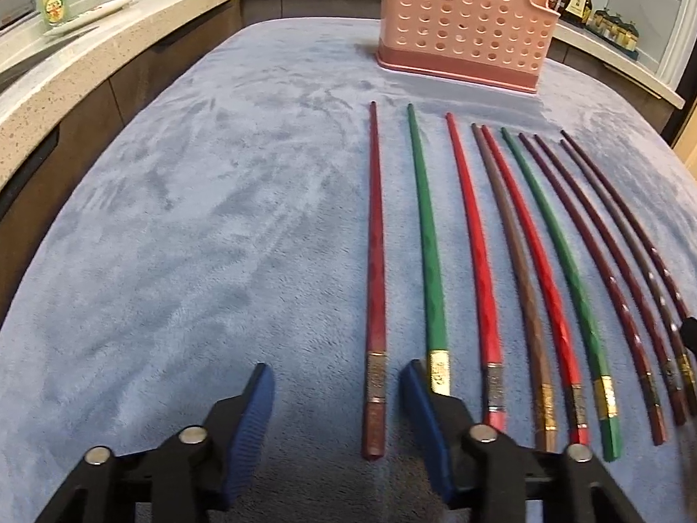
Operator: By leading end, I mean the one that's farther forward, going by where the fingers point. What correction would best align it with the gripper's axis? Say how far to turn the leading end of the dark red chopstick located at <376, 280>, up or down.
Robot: turn it 40° down
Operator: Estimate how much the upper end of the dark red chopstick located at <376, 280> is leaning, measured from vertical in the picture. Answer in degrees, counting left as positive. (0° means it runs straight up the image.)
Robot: 0
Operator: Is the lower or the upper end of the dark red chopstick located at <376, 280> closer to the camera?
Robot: the lower end
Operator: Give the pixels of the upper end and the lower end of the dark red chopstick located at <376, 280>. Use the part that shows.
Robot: <372, 101> and <372, 459>
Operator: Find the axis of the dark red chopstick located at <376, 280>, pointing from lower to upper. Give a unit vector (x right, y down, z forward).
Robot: x=0.05, y=-0.79, z=0.61
